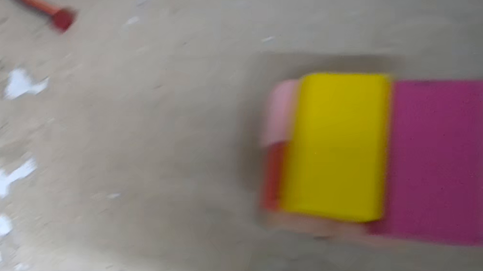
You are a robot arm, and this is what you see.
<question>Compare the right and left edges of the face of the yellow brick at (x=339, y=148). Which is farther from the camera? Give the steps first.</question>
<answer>Normal (right, down, forward): (0.22, -0.27, -0.94)
Result: Right</answer>
